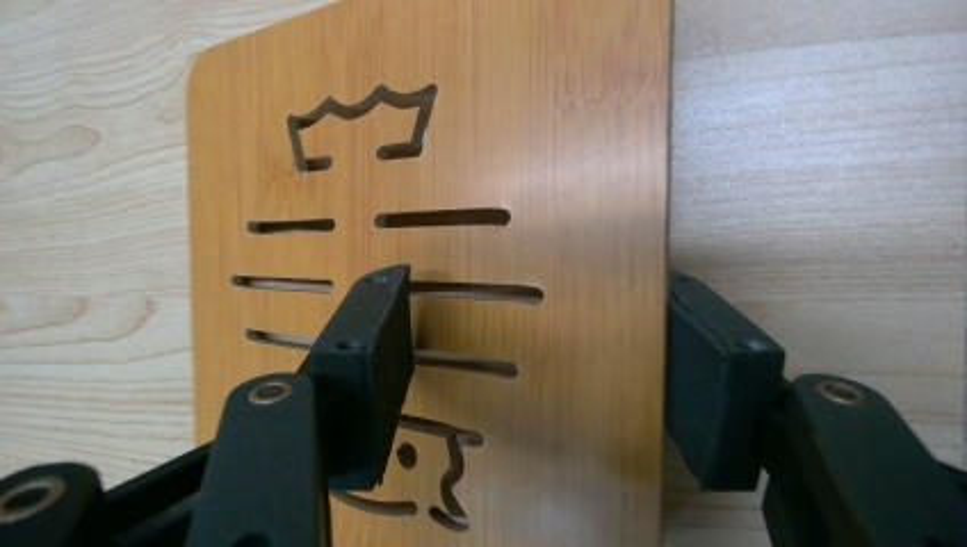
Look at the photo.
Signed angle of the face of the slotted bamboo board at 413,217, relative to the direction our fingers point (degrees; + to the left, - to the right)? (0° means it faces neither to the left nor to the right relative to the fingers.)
26

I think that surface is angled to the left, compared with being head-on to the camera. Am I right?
yes

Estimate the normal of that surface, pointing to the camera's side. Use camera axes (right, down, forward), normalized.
(-0.41, 0.02, -0.91)

